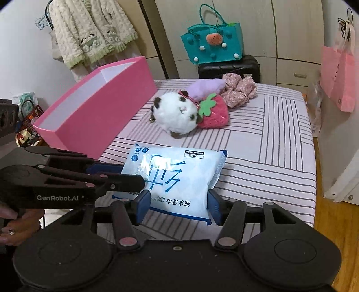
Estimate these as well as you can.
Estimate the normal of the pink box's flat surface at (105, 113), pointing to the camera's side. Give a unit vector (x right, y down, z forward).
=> [0.88, 0.14, -0.45]
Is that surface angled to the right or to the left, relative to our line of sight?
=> To the right.
